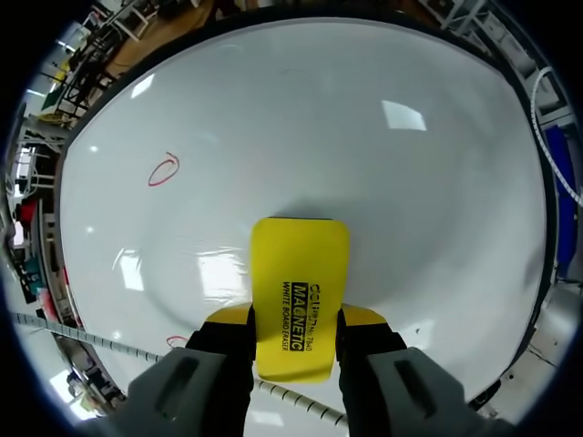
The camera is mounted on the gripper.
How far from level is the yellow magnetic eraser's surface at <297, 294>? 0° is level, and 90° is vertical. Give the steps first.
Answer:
Normal (right, down, forward): x=-0.04, y=-0.02, z=-1.00
Up: x=-0.10, y=0.01, z=-0.99
Result: 4 deg
